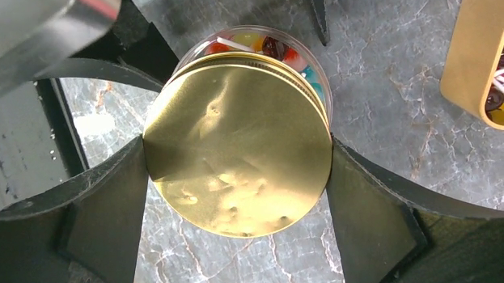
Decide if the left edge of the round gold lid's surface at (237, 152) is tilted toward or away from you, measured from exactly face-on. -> away
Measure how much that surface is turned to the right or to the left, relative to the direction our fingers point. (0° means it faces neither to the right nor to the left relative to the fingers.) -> 8 deg left
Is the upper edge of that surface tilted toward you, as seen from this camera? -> yes
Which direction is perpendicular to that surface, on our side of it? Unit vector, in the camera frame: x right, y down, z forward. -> (-0.09, 0.42, -0.90)
